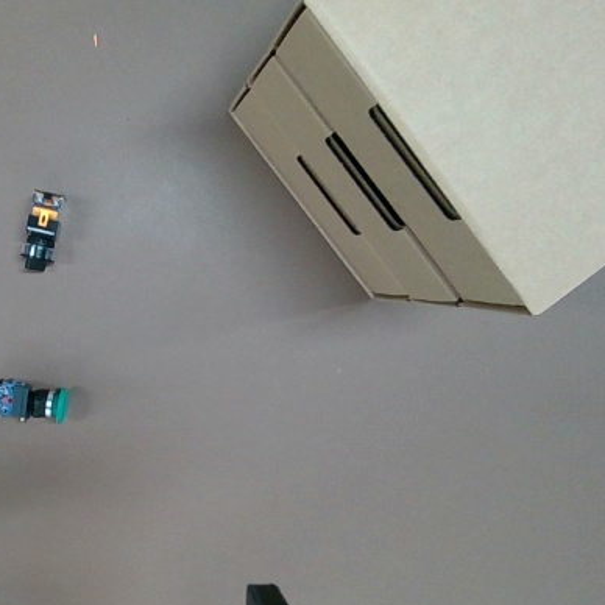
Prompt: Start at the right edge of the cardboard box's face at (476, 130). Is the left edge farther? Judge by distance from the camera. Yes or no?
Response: no

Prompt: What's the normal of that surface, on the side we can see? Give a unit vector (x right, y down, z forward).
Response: x=0.28, y=0.06, z=-0.96

